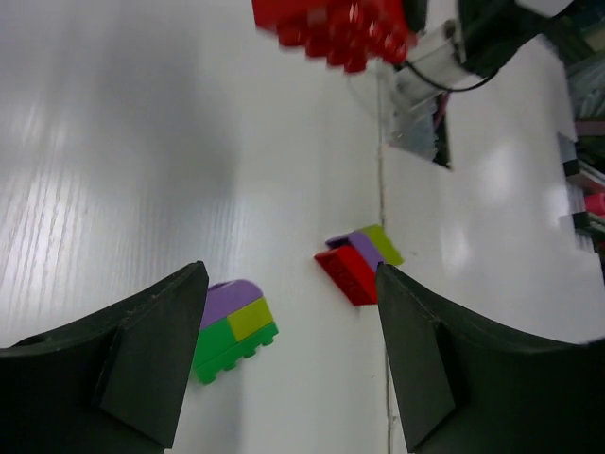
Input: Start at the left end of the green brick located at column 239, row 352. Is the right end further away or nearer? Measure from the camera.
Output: Further away
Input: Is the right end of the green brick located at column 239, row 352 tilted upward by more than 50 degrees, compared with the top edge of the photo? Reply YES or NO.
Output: NO
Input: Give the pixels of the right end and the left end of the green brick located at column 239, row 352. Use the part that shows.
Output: column 277, row 328 and column 198, row 377
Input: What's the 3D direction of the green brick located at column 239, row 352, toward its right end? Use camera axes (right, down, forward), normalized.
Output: [0.73, -0.32, 0.61]
